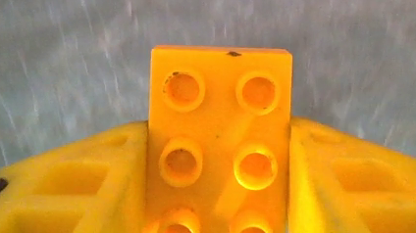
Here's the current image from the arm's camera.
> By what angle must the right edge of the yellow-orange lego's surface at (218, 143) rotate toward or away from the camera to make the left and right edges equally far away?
Turn it away from the camera by 3°.
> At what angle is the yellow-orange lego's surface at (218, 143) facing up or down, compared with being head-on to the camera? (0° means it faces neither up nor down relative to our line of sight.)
Down by 16°.
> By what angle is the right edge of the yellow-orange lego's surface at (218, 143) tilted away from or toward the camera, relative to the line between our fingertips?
Toward the camera by 3°.
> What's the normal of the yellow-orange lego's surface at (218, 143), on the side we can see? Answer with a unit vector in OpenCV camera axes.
x=-0.07, y=0.21, z=-0.98
